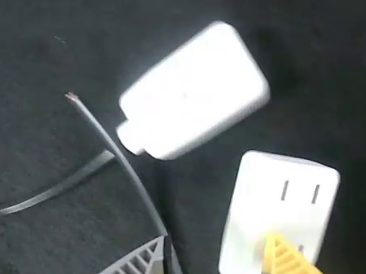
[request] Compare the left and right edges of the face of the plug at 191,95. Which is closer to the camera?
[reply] right
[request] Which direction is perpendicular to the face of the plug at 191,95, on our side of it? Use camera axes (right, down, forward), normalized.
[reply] (-0.28, -0.06, -0.96)
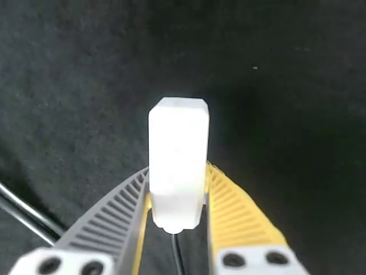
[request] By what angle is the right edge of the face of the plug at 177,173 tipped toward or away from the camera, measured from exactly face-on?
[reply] toward by 4 degrees
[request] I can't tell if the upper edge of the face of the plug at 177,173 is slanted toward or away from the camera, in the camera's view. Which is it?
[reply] toward
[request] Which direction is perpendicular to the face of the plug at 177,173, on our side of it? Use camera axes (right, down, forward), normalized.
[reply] (-0.05, 0.34, -0.94)
